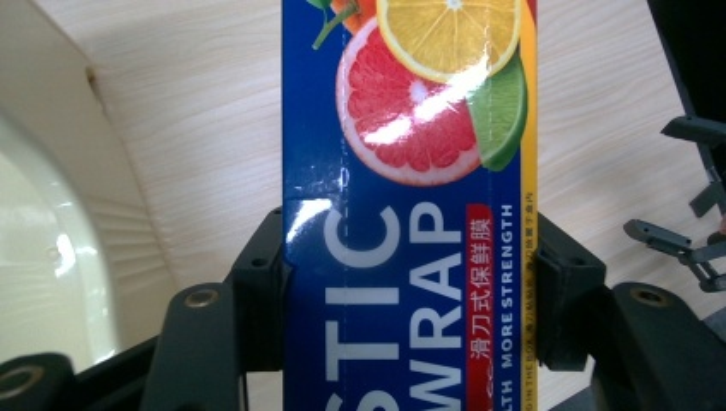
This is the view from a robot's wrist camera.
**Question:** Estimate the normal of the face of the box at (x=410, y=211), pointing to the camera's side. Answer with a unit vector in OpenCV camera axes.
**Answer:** x=0.01, y=-0.02, z=-1.00

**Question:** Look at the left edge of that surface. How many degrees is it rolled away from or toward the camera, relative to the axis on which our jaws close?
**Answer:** 0 degrees

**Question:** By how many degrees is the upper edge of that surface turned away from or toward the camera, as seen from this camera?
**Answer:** 0 degrees

